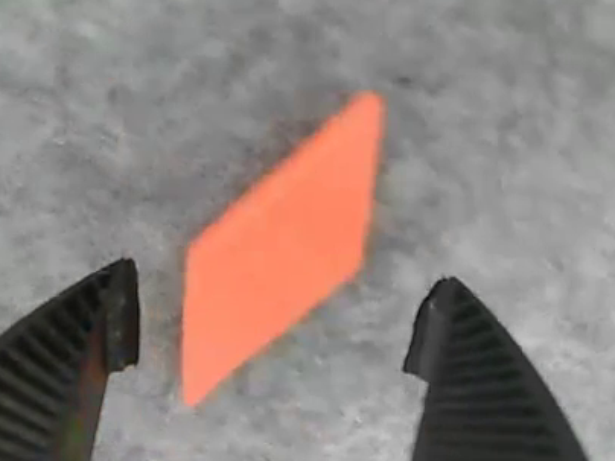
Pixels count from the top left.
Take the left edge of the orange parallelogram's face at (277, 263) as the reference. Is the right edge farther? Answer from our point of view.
yes
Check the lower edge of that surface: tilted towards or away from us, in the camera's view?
away from us
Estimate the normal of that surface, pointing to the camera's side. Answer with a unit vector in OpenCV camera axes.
x=0.24, y=0.37, z=-0.90
